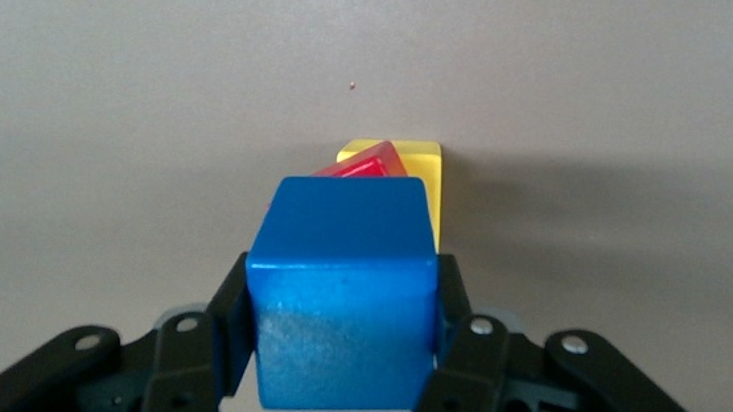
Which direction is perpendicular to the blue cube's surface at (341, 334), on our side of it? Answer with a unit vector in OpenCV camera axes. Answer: (0.01, 0.40, -0.92)
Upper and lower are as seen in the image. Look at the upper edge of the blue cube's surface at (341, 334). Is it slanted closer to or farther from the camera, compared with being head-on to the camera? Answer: Closer to the camera
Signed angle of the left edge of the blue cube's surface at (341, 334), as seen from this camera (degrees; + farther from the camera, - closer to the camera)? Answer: 2
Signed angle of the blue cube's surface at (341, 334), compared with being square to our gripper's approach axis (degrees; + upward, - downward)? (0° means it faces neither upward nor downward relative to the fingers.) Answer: -5
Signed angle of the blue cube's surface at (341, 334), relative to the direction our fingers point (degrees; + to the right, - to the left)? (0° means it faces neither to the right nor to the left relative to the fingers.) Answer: 2
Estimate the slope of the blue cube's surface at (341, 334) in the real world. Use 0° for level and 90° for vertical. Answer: 12 degrees
